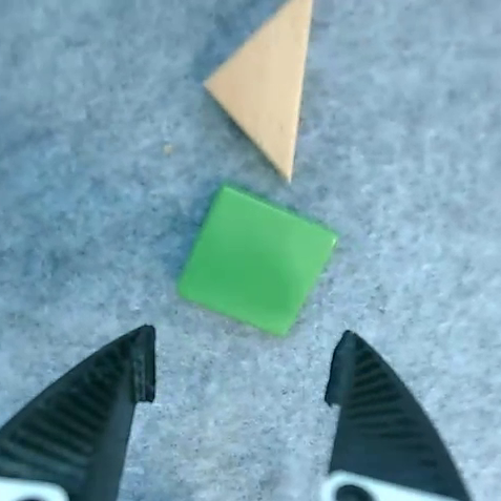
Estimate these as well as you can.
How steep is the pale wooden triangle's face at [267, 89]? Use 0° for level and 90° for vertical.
10 degrees
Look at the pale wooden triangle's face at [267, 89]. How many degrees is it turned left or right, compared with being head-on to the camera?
0 degrees
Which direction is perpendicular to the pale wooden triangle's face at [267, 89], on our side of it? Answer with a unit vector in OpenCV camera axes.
x=-0.03, y=0.45, z=-0.89
